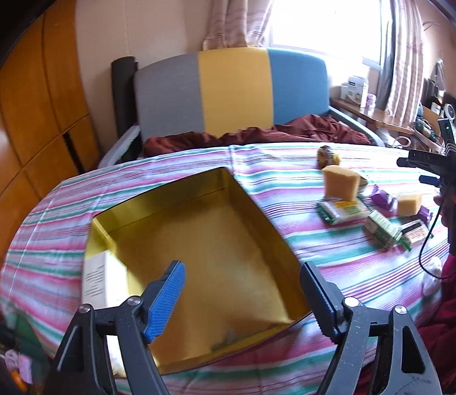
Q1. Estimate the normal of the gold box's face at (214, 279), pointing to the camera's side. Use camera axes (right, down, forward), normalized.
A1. x=-0.10, y=-0.74, z=-0.66

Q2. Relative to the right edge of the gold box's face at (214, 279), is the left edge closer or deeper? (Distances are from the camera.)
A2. Deeper

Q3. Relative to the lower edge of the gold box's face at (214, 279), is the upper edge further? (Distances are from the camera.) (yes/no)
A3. Yes

